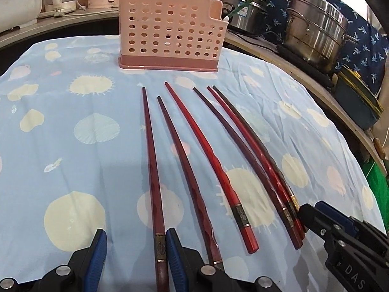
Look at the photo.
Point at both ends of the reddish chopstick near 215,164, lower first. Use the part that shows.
254,252 and 165,82
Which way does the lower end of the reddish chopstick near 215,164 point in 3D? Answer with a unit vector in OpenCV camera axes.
x=0.36, y=0.69, z=-0.63
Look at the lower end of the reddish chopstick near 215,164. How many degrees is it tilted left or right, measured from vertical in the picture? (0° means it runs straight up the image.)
right by 28 deg
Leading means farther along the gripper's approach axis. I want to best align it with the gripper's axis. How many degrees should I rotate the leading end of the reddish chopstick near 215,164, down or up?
turn it down by 39 deg
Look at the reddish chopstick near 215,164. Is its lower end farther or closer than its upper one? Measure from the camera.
closer
